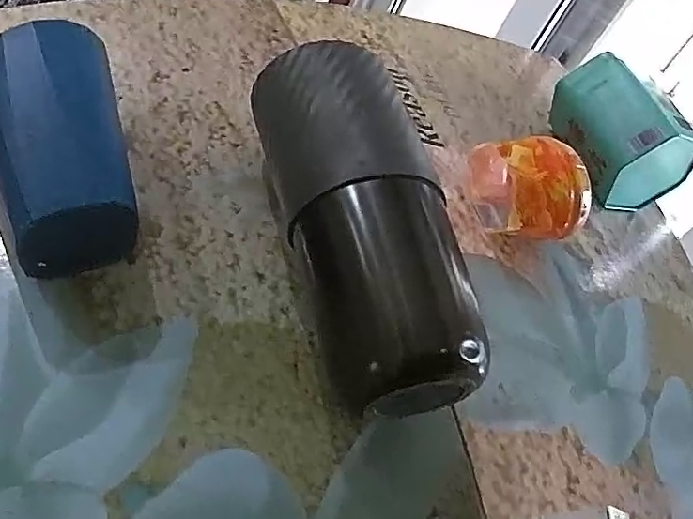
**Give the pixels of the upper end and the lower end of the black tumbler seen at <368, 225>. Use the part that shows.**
<306, 43> and <415, 413>

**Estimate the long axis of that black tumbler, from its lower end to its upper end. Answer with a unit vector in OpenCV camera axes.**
(-0.21, -0.88, 0.43)

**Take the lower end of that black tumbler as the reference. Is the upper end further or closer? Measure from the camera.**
Further.

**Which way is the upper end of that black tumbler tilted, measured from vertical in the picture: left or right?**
Left.

